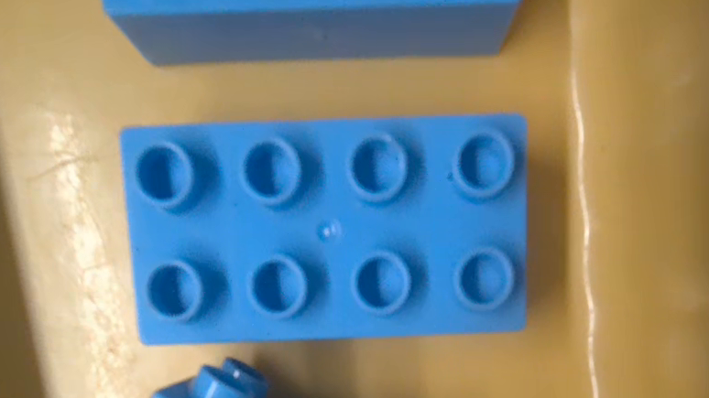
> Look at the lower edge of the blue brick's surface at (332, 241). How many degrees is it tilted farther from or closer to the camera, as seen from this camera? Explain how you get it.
Normal (right, down, forward): [-0.01, -0.10, -1.00]
Result: 2° closer
